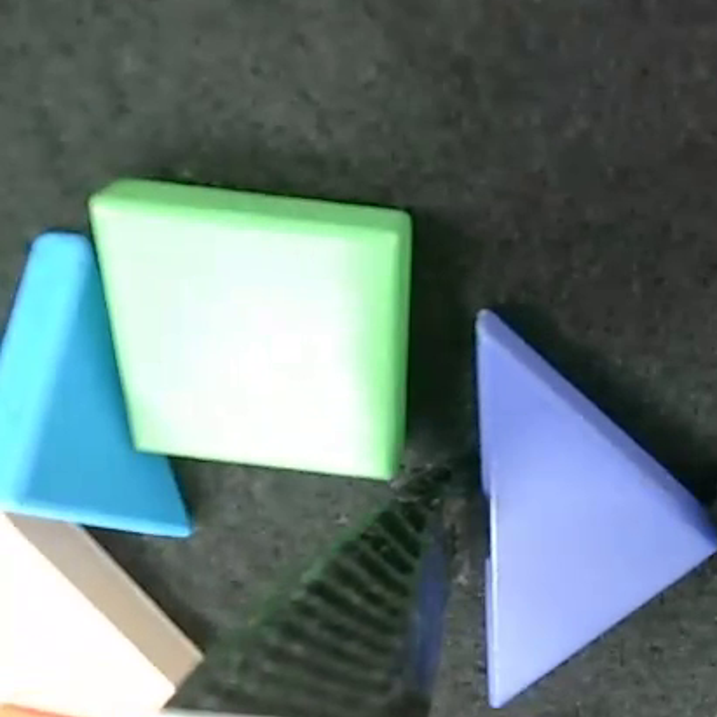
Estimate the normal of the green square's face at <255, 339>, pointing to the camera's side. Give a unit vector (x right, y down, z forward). (-0.28, 0.48, -0.83)
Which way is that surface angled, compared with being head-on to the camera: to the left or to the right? to the left
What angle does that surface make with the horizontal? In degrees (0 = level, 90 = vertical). 2 degrees
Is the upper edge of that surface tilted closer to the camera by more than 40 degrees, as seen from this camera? nope
